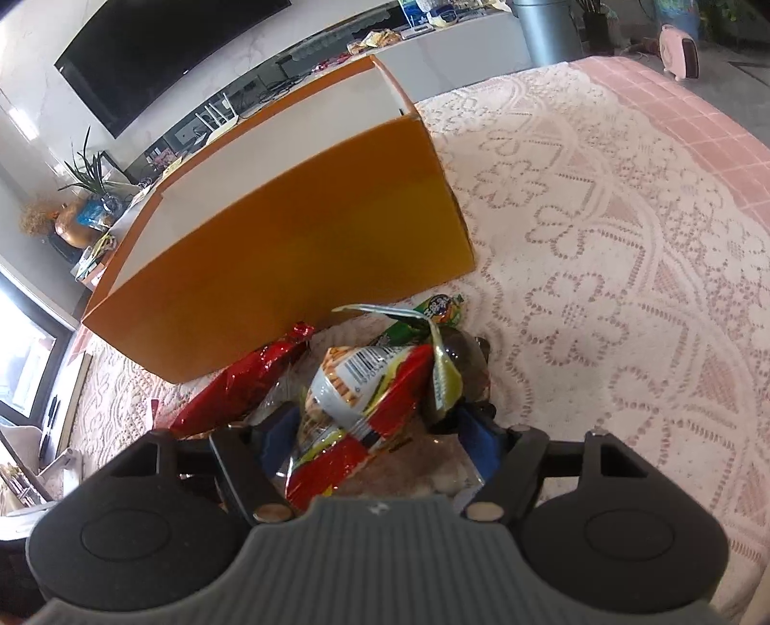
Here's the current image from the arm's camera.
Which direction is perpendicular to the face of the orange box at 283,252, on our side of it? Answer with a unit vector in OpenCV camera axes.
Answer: (0.11, 0.75, -0.65)
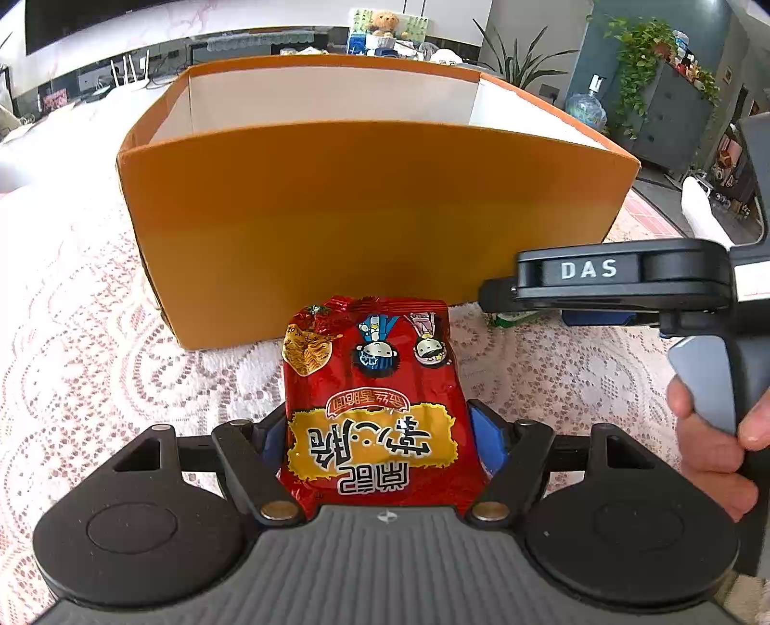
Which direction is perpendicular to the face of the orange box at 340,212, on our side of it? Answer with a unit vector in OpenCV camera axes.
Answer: (0.34, 0.72, -0.60)
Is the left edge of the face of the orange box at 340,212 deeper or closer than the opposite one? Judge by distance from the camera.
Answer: Closer.
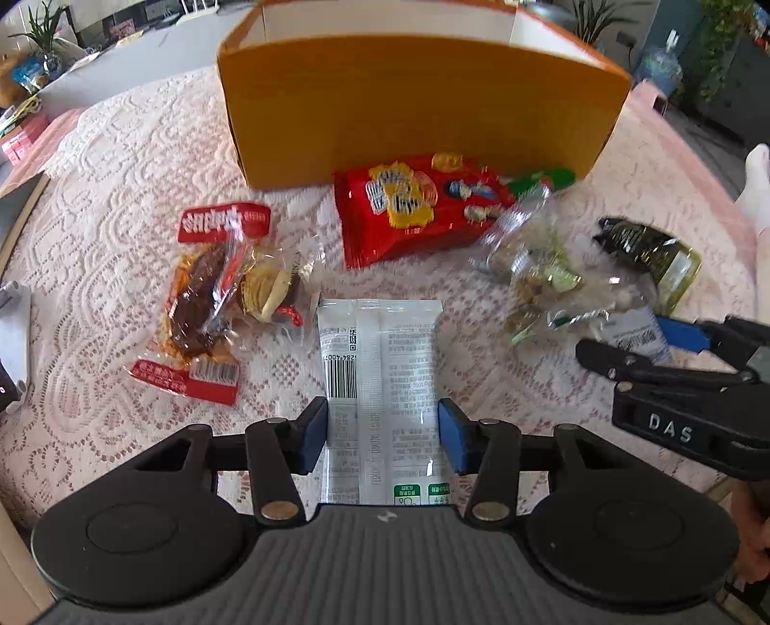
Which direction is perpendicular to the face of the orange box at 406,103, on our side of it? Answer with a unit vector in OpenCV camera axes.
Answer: (0.16, 0.86, -0.48)
